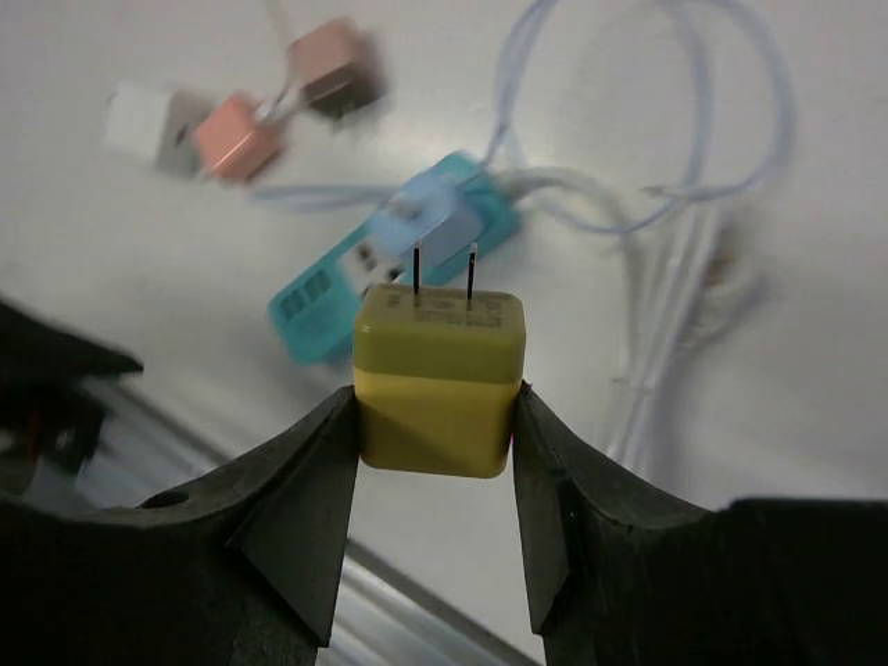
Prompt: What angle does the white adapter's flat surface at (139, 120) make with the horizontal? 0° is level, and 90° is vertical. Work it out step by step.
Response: Normal (right, down, forward): x=-0.37, y=0.03, z=-0.93
Up: x=-0.39, y=0.05, z=-0.92
Result: 1°

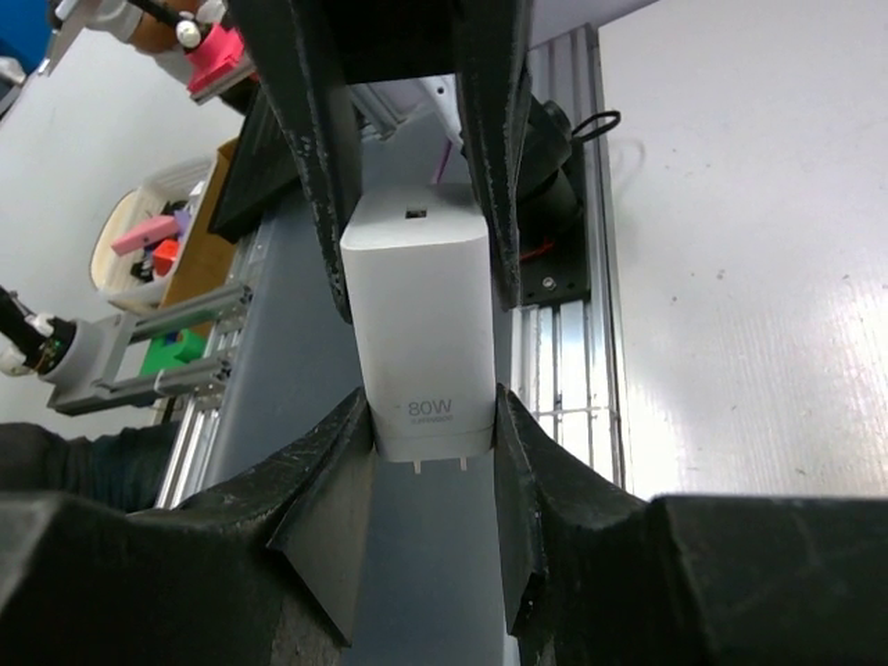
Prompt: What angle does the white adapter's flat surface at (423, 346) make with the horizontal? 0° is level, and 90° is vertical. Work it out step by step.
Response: Normal (right, down, forward): x=0.03, y=0.46, z=-0.89
Up: x=-0.51, y=-0.44, z=-0.74
Result: 64°

